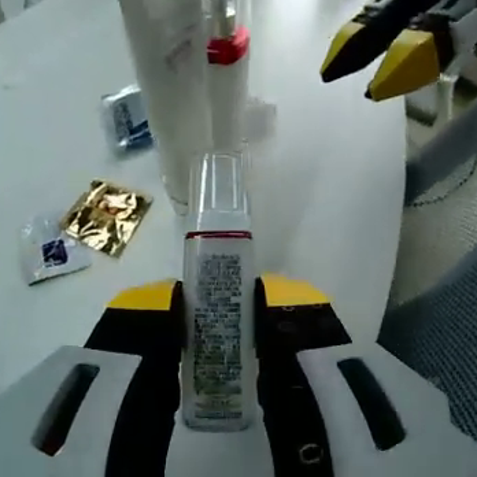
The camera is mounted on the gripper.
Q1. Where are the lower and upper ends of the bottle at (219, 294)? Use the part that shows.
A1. (219, 431) and (217, 152)

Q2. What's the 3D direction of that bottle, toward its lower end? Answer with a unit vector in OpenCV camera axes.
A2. x=0.04, y=0.96, z=-0.28

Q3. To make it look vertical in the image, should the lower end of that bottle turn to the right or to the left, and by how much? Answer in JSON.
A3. {"turn": "none", "degrees": 0}

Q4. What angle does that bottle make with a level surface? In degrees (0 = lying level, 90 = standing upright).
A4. 10 deg

